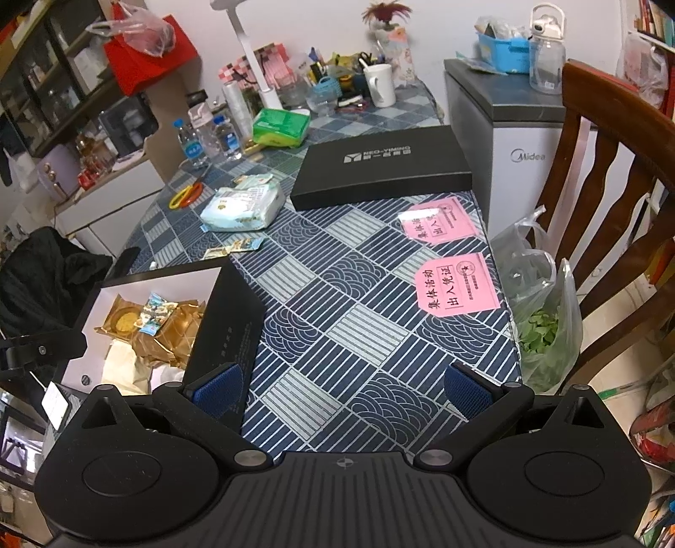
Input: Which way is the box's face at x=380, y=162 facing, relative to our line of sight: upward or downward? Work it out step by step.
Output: Normal (right, down, forward): [-0.26, -0.62, -0.74]
Result: upward
